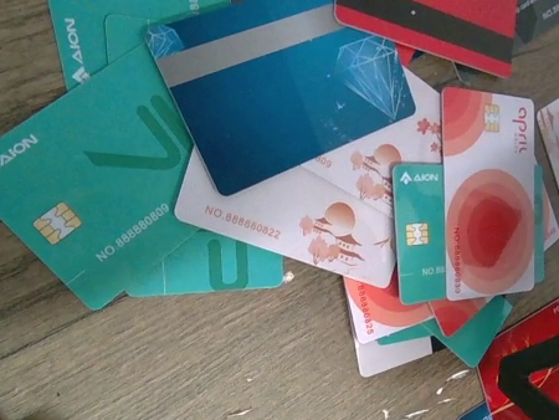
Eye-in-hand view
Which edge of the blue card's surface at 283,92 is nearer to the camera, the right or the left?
left
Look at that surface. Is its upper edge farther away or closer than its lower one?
farther away
